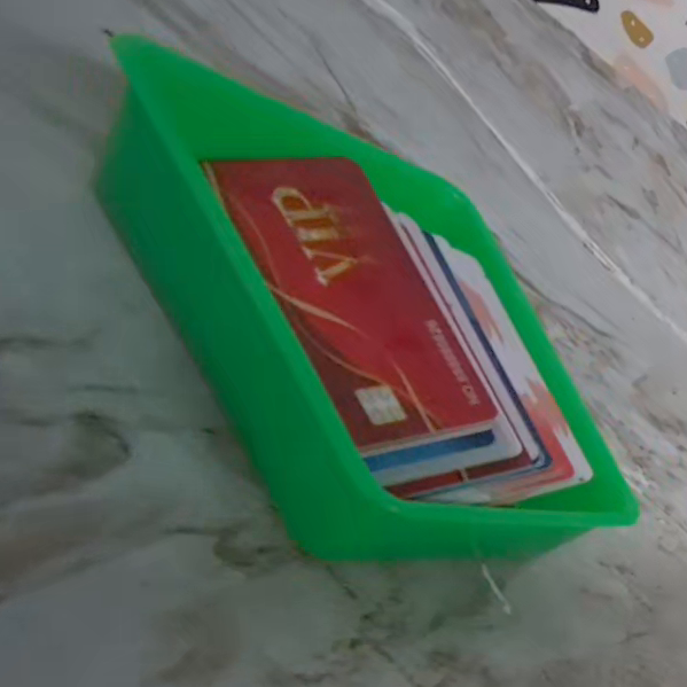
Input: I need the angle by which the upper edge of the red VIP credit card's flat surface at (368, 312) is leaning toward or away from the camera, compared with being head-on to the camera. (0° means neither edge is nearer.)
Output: 35 degrees away from the camera
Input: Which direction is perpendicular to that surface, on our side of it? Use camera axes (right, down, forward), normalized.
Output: x=-0.07, y=-0.55, z=-0.83
